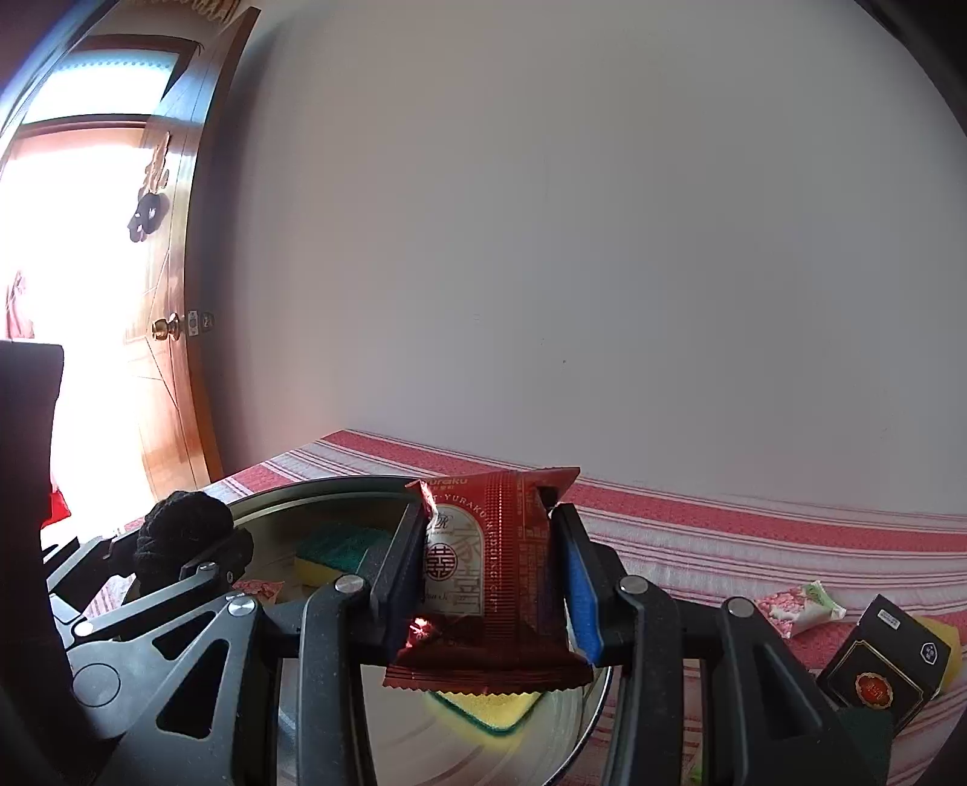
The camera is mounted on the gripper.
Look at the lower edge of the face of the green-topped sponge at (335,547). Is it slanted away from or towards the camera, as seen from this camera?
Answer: towards the camera
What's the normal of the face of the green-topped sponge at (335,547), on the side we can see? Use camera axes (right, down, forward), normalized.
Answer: (-0.04, -0.95, -0.30)
